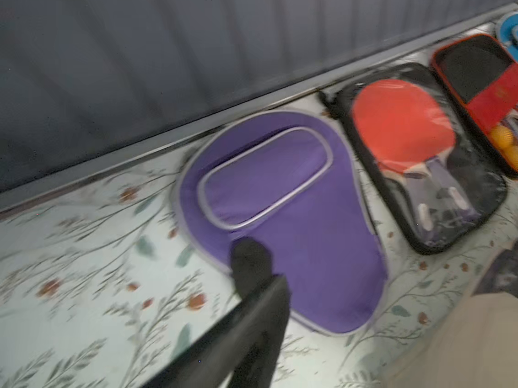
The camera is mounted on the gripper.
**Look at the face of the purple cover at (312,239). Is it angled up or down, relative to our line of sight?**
Up.

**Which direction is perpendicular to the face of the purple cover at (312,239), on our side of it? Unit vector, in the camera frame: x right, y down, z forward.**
[-0.14, -0.33, -0.93]

